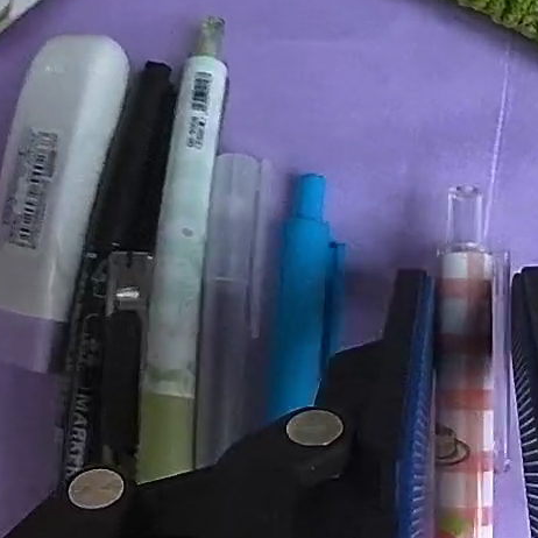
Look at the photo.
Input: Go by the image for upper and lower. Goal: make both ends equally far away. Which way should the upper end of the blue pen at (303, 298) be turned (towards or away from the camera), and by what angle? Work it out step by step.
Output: Ends: upper (313, 172); lower (296, 423)
Axis, lower to upper (right, down, forward): [0.10, -0.97, 0.24]
Result: turn it towards the camera by 12°
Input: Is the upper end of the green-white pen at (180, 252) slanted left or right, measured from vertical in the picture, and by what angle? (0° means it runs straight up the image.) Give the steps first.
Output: Ends: upper (217, 20); lower (163, 485)
Result: right by 7°
